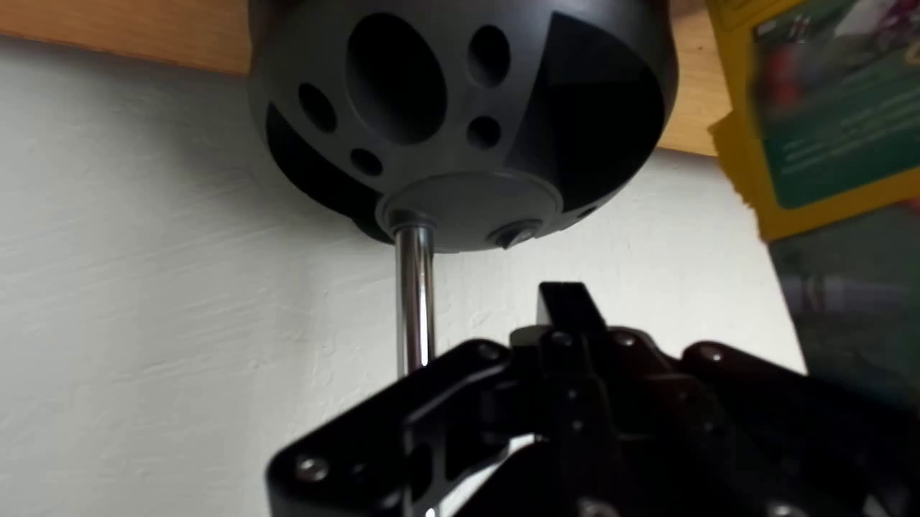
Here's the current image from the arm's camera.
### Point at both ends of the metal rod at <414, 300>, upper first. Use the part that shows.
<413, 226> and <416, 376>

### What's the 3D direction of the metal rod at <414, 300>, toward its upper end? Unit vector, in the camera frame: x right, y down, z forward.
[-0.05, -0.92, 0.40]

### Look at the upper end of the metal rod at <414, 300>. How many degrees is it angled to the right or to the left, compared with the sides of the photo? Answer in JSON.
{"direction": "left", "degrees": 1}

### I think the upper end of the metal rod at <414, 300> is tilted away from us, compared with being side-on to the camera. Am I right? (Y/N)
Y

